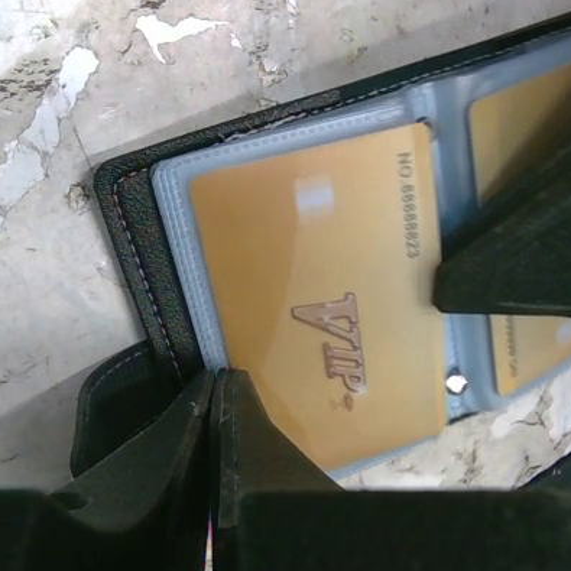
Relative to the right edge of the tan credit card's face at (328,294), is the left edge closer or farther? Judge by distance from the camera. closer
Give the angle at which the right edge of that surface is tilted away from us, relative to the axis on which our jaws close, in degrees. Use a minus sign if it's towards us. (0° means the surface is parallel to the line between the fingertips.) 16
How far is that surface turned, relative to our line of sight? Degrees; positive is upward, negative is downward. -20
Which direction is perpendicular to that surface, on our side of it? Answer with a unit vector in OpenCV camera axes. (0.34, 0.30, -0.89)
